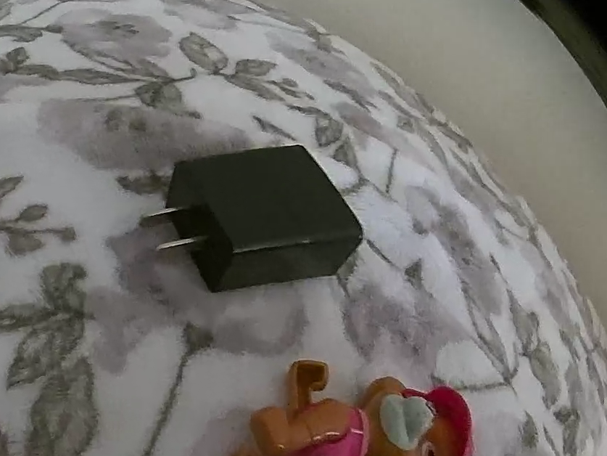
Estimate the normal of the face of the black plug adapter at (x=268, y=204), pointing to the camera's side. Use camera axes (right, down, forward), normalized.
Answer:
x=0.42, y=-0.56, z=-0.71
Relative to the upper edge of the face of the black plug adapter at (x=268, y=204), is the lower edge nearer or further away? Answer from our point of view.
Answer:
nearer
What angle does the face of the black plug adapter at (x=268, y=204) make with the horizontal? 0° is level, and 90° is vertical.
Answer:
6°
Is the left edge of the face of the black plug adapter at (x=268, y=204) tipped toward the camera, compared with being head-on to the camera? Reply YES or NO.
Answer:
YES
